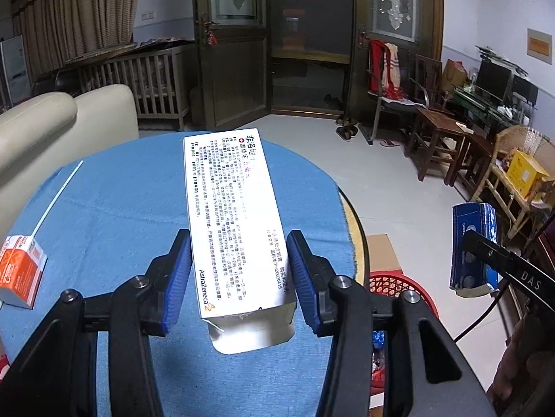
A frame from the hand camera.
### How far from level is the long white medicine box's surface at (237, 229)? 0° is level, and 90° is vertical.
26 degrees

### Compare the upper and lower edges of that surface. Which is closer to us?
lower

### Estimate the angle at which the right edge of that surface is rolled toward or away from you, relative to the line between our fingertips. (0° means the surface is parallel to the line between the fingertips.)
0 degrees

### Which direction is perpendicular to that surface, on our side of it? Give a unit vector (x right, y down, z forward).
[0.17, -0.37, -0.91]

